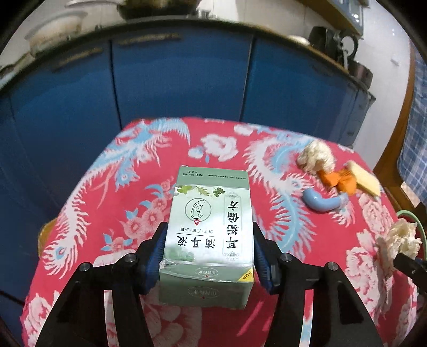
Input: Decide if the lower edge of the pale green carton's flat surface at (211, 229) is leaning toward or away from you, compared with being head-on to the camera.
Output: toward me
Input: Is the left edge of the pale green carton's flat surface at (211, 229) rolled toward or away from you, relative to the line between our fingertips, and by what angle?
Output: 0 deg
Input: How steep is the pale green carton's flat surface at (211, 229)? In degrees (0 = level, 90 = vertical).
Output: 9 deg
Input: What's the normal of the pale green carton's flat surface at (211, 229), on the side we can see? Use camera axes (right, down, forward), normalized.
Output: (0.03, -0.64, -0.77)
